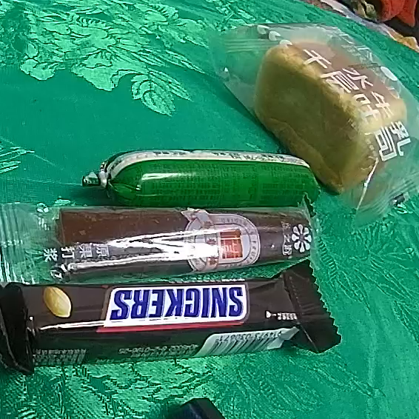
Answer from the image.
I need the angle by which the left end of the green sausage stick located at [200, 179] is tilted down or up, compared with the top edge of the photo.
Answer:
Up by 2 degrees.
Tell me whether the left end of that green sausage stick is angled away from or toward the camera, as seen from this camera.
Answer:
Toward.
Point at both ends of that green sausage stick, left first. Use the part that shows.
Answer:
[82, 178] and [317, 185]
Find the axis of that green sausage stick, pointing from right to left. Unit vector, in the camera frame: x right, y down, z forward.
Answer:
(-0.88, 0.01, -0.48)
